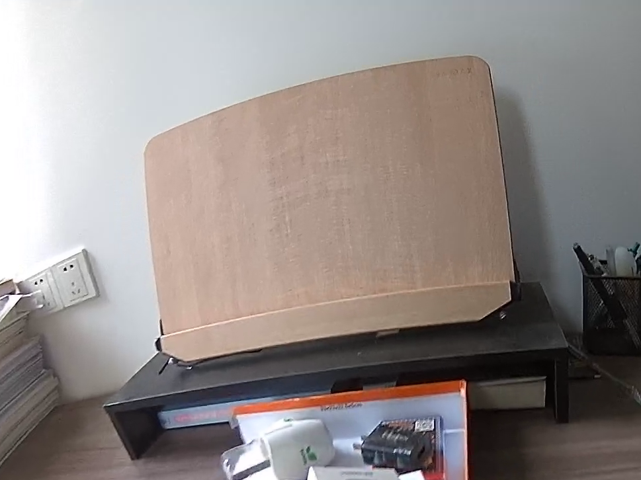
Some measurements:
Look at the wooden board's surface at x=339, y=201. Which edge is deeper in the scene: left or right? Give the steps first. Normal (right, down, forward): [-0.32, -0.06, -0.95]
Result: left
